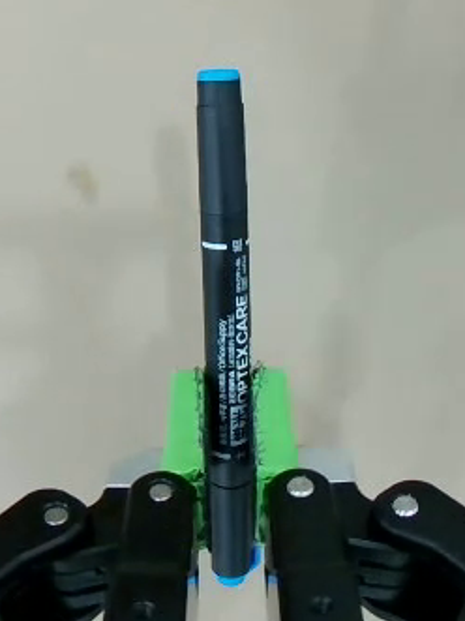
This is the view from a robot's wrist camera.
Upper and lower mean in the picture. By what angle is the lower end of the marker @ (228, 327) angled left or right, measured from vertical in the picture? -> 0 deg
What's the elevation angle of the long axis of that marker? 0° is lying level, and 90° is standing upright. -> 3 deg
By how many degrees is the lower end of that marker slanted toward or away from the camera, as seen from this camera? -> 17 deg away
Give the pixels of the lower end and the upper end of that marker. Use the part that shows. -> (229, 584) and (225, 69)
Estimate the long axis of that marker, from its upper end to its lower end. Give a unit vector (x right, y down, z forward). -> x=0.01, y=0.97, z=0.22
